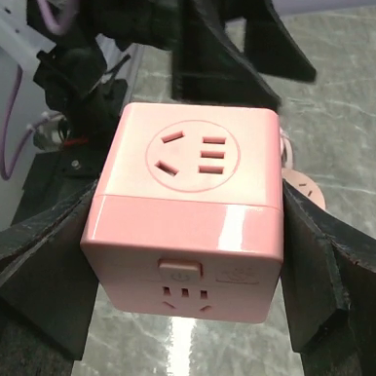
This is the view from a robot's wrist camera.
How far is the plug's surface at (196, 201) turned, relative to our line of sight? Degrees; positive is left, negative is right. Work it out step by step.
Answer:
Normal (right, down, forward): x=-0.07, y=-0.56, z=-0.83
Result: 4
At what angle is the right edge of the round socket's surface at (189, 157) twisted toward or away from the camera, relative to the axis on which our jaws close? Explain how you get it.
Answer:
Normal (right, down, forward): x=-0.07, y=-0.56, z=-0.83
Line between the fingertips: x=1.00, y=0.00, z=-0.05
Result: 2 degrees toward
